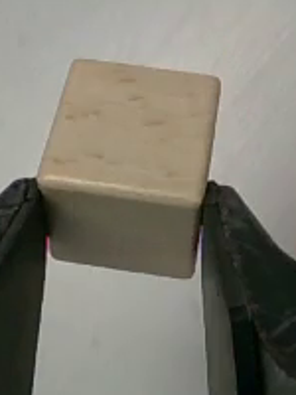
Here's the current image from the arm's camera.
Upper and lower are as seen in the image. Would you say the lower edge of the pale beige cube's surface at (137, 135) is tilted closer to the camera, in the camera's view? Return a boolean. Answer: True
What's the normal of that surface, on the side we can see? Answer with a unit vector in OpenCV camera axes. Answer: (-0.02, -0.46, -0.89)
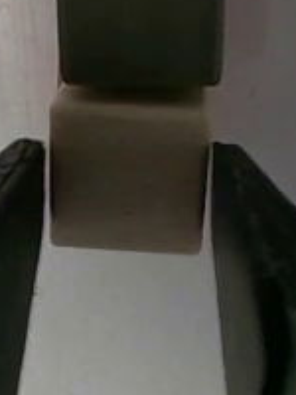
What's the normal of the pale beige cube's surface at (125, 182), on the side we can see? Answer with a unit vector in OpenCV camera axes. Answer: (-0.03, 0.51, -0.86)
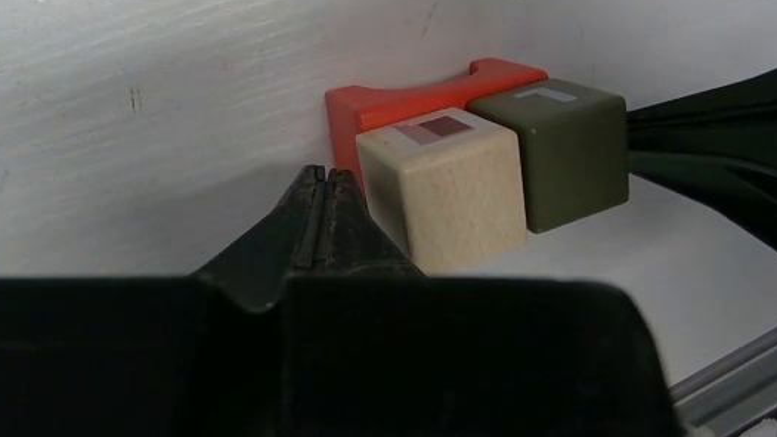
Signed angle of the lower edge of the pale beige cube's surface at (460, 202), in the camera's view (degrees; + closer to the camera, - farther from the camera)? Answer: -22
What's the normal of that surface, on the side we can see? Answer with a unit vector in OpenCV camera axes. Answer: (0.38, 0.36, -0.85)
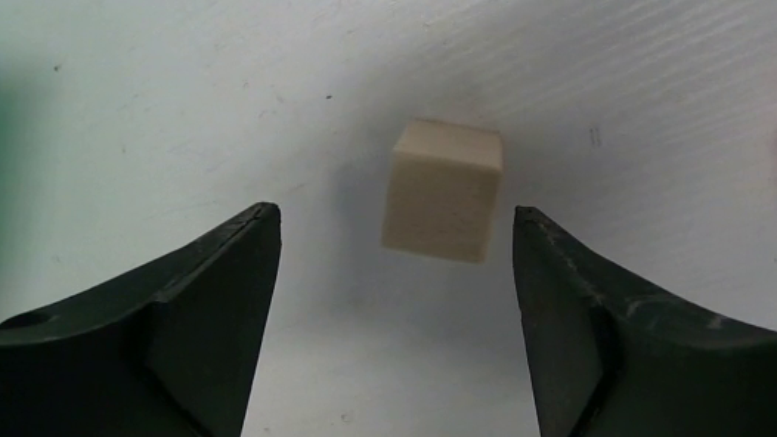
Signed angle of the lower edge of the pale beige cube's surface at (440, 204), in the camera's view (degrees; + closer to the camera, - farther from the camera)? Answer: -25
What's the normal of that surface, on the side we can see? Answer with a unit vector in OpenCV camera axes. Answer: (-0.17, 0.44, -0.88)
